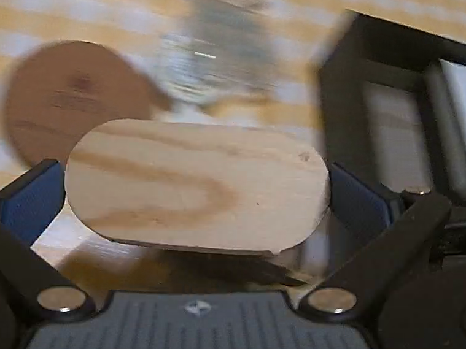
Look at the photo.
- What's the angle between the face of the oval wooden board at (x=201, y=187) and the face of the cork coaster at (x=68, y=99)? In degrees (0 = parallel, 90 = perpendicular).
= 16°
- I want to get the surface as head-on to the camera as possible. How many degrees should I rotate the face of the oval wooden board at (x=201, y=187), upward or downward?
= turn it 19° downward
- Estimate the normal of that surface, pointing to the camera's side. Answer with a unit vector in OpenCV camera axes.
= (0.07, -0.35, -0.94)
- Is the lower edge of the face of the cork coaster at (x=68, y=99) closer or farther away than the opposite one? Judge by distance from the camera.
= closer
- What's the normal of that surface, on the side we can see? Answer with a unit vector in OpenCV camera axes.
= (0.33, -0.37, -0.87)
